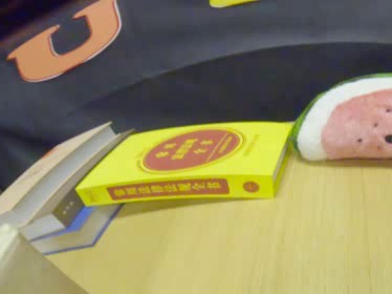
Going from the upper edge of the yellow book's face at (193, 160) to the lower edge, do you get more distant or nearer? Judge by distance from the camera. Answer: Nearer.
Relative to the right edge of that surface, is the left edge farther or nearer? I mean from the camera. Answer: Farther.
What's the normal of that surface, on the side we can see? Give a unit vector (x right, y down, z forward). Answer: x=-0.19, y=-0.87, z=-0.45
